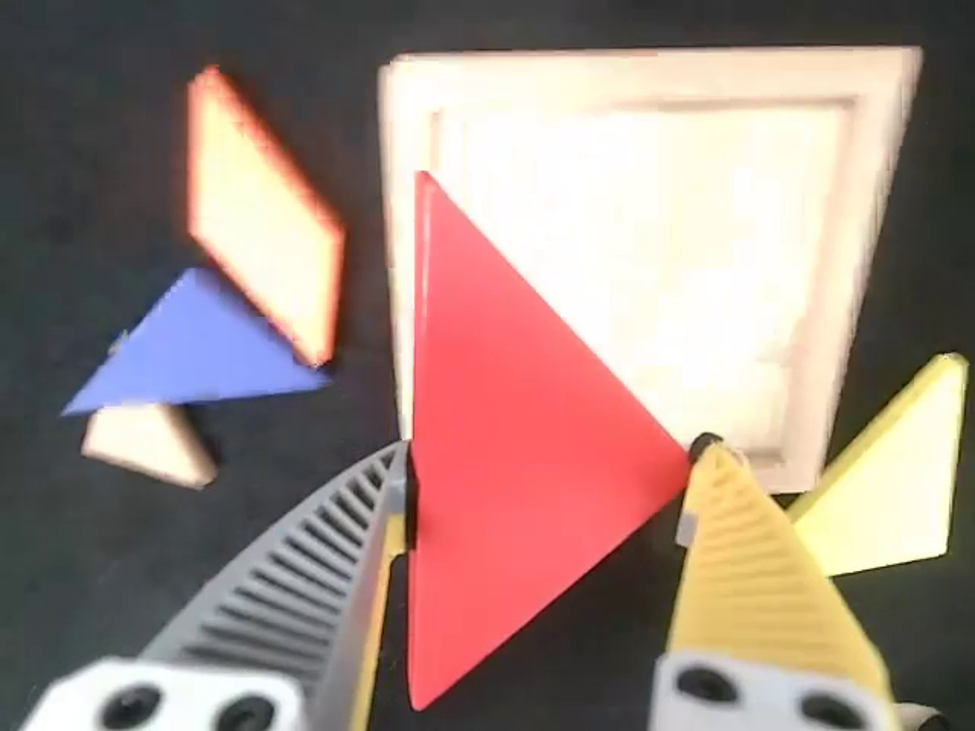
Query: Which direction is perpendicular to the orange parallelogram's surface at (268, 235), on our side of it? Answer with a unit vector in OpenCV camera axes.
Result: (-0.05, 0.35, -0.94)
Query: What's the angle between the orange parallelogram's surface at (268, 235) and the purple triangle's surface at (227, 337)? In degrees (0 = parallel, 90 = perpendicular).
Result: 13°
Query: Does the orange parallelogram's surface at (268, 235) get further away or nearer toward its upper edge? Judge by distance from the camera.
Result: Nearer
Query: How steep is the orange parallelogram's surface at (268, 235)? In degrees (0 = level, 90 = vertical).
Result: 5°
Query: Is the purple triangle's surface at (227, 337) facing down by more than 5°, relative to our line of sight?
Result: Yep
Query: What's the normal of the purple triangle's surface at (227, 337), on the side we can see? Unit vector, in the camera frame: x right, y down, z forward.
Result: (0.18, 0.30, -0.94)
